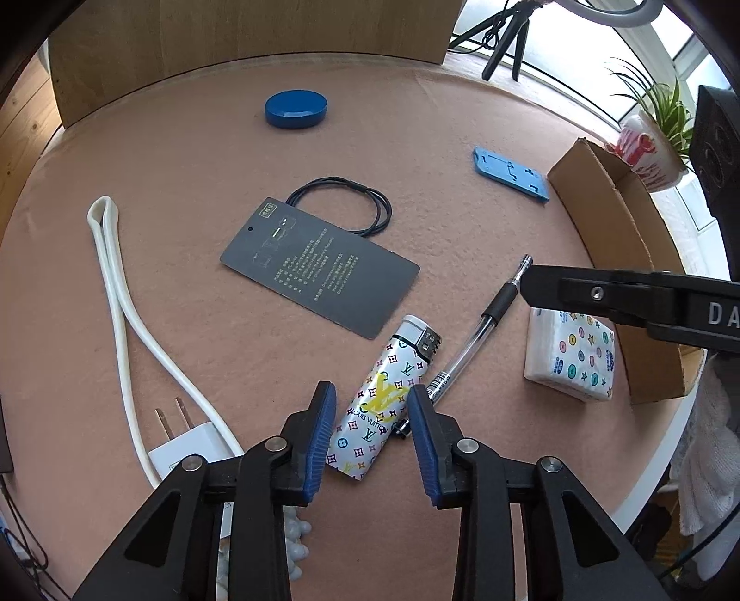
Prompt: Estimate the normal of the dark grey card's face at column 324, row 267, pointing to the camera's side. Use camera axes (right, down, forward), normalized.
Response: [0.19, -0.33, -0.92]

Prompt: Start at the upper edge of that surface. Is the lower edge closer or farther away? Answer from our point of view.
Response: Closer.

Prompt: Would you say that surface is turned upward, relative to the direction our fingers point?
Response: Yes.

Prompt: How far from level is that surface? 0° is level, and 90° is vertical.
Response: 2°.

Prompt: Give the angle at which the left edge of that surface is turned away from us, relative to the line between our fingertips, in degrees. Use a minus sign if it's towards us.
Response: -10

